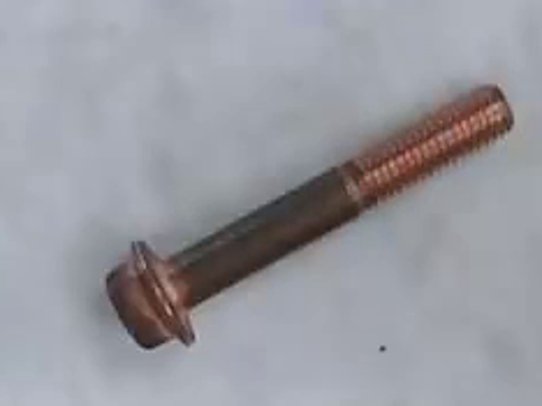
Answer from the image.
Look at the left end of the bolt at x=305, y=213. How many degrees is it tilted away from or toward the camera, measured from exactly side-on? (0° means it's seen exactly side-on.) 2° away
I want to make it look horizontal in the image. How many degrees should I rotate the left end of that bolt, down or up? turn it 29° up
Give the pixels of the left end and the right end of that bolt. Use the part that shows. x=117, y=318 and x=507, y=99
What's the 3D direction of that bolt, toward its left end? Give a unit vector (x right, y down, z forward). (-0.87, 0.48, 0.06)
